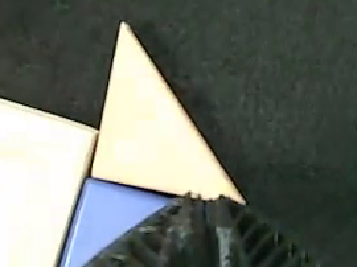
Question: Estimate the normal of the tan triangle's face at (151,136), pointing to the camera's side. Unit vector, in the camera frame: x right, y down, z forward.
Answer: [-0.10, 0.06, -0.99]

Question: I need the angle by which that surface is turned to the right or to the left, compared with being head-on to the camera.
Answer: 9° to the left

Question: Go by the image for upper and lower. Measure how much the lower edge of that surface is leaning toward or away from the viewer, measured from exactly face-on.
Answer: 4° away from the viewer

